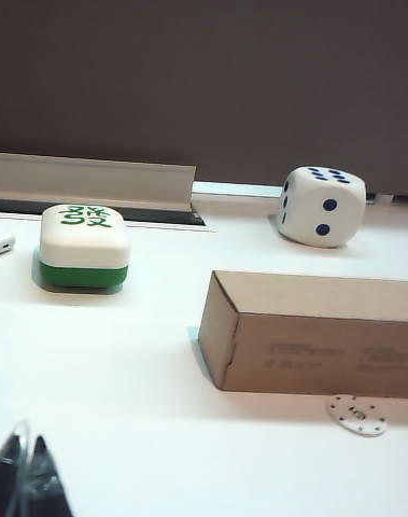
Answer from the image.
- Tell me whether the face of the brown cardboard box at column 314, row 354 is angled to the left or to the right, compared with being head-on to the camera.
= right
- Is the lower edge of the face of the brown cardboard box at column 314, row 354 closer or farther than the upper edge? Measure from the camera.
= farther
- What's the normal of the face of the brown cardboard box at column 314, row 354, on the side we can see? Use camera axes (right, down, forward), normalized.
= (0.26, 0.41, -0.88)
